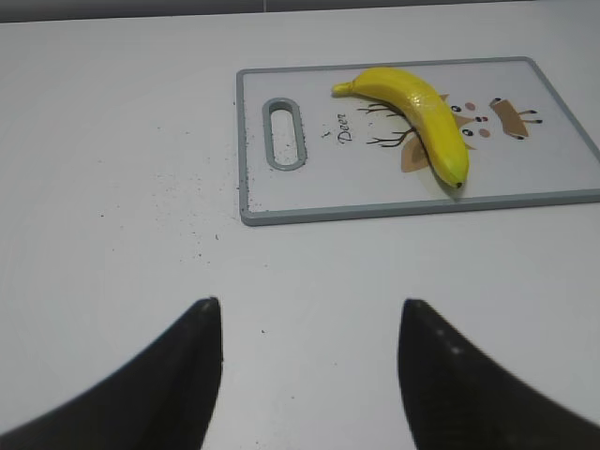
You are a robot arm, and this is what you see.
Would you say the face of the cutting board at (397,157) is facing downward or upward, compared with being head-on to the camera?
Up.
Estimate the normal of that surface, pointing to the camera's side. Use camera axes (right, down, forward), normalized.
(-0.02, -0.60, -0.80)
